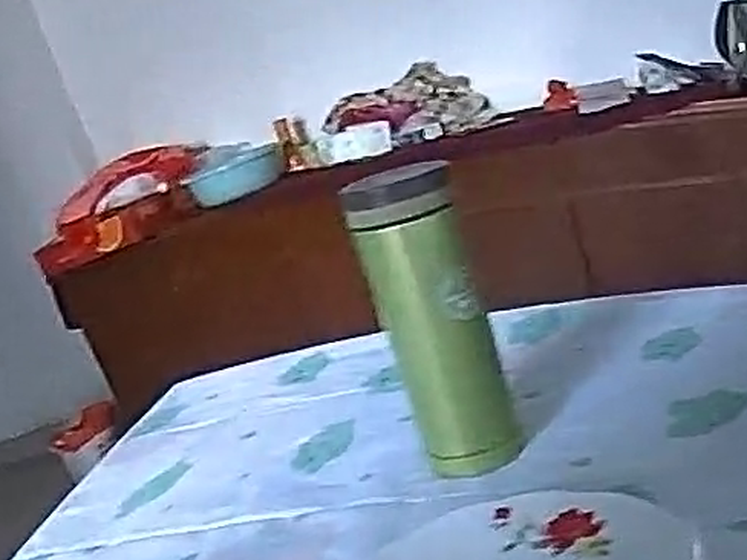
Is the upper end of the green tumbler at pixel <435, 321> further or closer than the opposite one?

closer

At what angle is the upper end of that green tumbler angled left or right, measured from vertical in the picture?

20° left

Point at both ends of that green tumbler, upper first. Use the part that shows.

<380, 173> and <489, 470>

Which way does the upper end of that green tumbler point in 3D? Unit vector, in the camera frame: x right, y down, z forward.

x=-0.35, y=-0.91, z=-0.23

